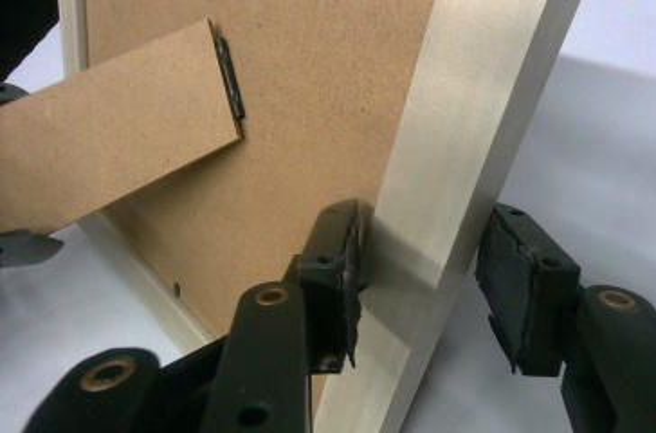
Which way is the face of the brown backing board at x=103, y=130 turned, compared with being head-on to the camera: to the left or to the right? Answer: Left
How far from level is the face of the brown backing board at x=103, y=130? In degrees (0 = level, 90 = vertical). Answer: 35°
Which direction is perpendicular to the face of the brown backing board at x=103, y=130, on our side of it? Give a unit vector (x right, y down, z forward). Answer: x=-0.16, y=0.11, z=-0.98
